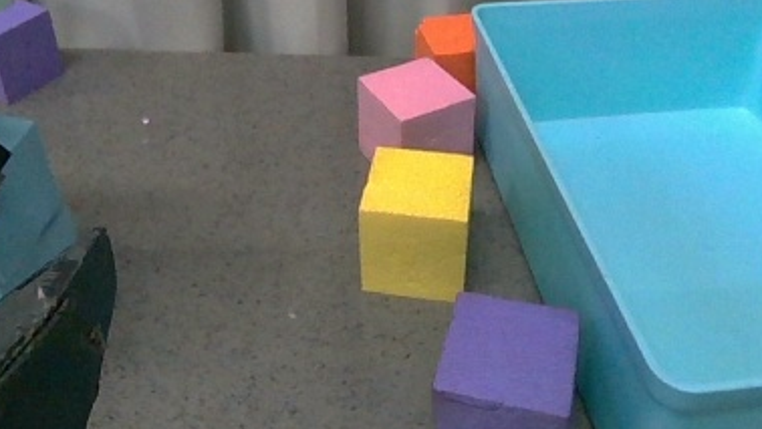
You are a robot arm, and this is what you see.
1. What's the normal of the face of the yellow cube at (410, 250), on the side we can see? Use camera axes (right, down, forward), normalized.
(-0.19, 0.67, -0.71)
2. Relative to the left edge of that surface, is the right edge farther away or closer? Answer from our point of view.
Closer.
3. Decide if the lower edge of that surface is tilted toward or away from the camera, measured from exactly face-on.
Away.
